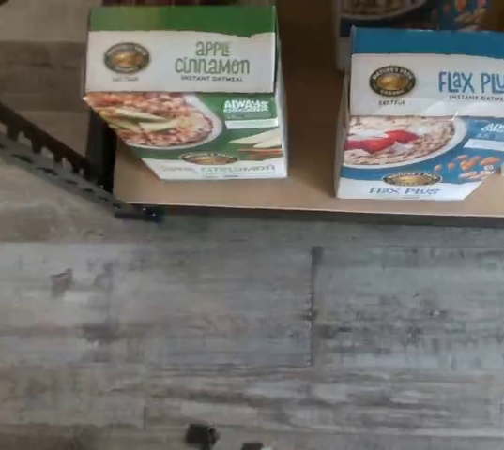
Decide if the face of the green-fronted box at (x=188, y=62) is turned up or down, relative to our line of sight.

Up.

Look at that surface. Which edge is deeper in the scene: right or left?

Left.

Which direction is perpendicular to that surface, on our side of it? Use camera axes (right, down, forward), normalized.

(-0.09, -0.17, -0.98)

